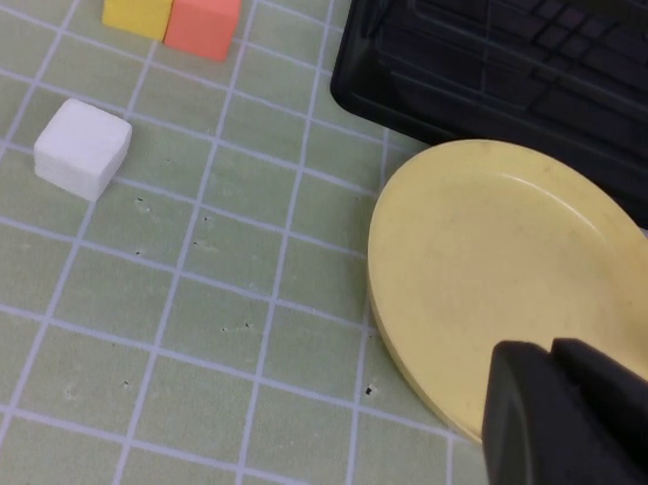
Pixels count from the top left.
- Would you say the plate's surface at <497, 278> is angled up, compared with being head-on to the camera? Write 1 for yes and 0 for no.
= 1
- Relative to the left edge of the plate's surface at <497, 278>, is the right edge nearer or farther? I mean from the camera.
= farther
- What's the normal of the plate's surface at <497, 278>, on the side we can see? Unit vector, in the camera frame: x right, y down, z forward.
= (0.33, -0.47, -0.82)
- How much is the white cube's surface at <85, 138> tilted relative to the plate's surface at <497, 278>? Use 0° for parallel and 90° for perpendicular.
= 5°
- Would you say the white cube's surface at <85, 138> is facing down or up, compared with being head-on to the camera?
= up
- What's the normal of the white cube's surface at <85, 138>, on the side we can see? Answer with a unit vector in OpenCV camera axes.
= (0.28, -0.42, -0.87)
